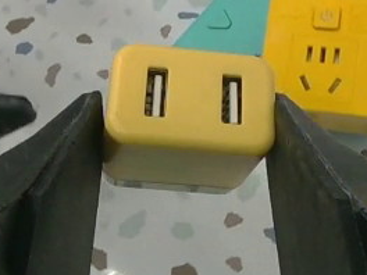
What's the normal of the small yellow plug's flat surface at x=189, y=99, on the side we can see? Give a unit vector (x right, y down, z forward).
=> [0.11, -0.28, -0.95]
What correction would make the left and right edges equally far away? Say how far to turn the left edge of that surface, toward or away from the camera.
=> turn it away from the camera by 7°
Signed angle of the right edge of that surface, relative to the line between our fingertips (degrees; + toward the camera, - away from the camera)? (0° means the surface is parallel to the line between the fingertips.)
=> -7
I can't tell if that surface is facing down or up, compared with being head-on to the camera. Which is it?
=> up
